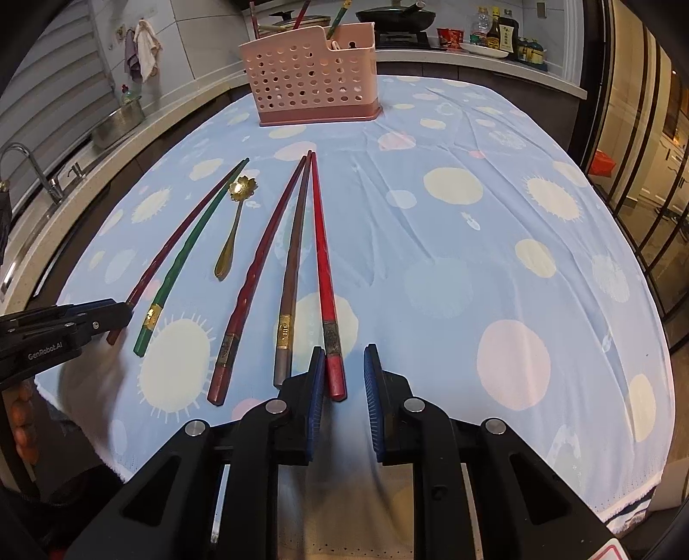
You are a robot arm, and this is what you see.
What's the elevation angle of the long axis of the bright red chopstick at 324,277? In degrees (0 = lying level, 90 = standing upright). 0 degrees
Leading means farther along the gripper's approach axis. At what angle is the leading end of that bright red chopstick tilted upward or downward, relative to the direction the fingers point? upward by 39 degrees
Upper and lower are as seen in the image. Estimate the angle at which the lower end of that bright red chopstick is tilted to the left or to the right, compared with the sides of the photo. to the right by 6 degrees
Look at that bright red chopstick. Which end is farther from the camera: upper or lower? the upper end
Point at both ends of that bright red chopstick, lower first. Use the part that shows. 339,401 and 313,152
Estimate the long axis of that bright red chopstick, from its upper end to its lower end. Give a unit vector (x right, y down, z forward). (0.13, 0.78, -0.61)
